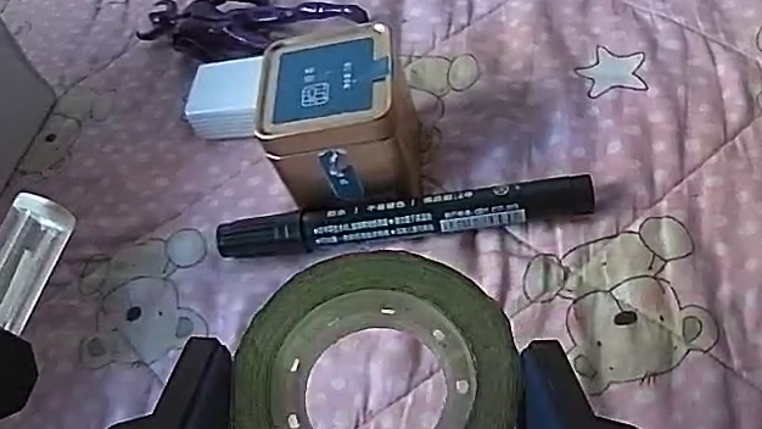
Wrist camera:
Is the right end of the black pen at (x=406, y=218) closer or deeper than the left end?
closer
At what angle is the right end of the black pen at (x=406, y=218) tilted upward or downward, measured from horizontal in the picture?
8° upward
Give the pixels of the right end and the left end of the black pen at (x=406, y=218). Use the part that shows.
(x=595, y=192) and (x=216, y=242)
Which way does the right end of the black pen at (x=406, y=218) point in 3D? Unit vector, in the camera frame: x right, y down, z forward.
(0.98, -0.13, -0.17)
